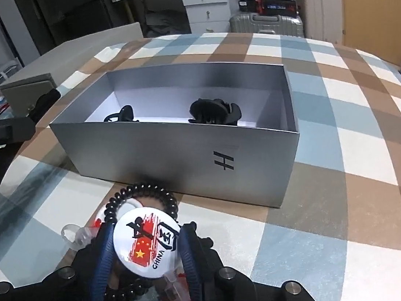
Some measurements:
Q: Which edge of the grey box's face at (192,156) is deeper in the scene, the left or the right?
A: The left edge.
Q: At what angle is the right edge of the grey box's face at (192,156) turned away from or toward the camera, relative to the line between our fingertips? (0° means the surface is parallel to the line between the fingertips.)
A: Toward the camera by 23 degrees.
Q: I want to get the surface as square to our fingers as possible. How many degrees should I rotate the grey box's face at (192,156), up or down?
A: Turn it up by 37 degrees.
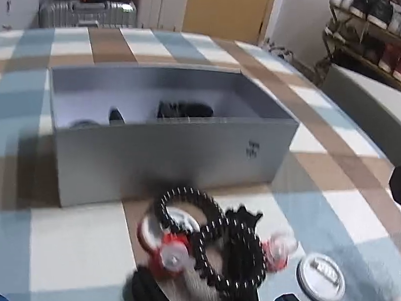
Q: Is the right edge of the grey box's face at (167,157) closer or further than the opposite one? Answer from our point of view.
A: Further.
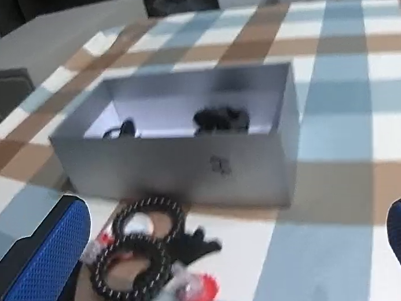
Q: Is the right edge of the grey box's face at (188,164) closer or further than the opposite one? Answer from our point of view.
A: Closer.
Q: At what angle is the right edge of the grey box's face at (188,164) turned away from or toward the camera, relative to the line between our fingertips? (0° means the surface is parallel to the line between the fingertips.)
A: Toward the camera by 11 degrees.
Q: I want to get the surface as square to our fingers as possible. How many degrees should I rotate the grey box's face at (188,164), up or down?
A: Turn it up by 16 degrees.
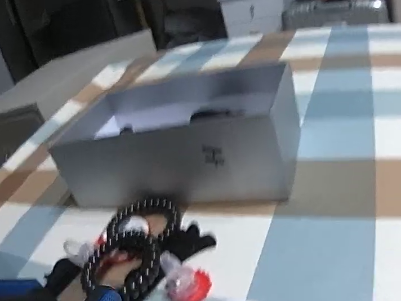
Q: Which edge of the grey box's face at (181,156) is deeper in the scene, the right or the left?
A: The left edge.
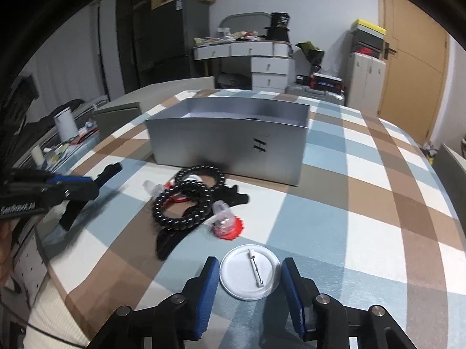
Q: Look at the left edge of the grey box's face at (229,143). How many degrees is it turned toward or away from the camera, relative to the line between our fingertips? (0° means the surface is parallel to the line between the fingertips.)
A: Away from the camera by 17 degrees.
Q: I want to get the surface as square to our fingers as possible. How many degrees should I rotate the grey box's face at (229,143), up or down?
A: Turn it up by 32 degrees.
